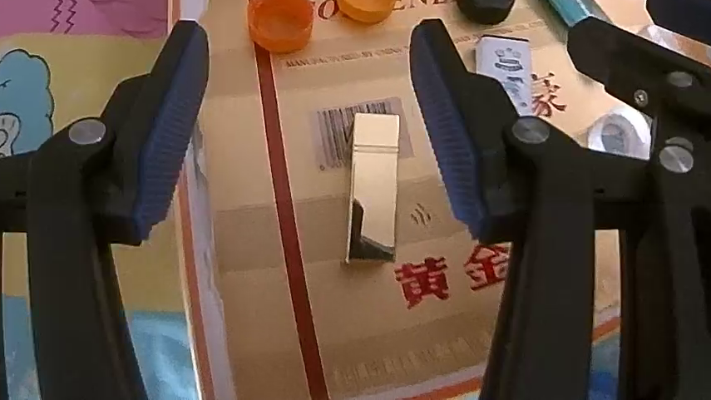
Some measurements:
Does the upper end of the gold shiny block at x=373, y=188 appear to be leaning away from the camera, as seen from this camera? Yes
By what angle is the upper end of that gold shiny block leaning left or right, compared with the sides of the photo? Right by 2°
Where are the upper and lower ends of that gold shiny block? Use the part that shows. x=375, y=113 and x=371, y=263
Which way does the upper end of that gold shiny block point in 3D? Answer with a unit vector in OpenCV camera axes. [0.03, -0.99, 0.15]
